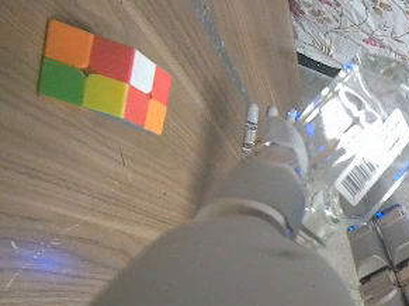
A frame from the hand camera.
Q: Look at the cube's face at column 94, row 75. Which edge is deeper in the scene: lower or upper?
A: Upper.
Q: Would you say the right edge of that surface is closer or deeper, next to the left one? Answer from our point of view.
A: Closer.
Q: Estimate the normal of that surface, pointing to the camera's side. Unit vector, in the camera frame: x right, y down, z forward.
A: x=-0.37, y=-0.16, z=-0.92
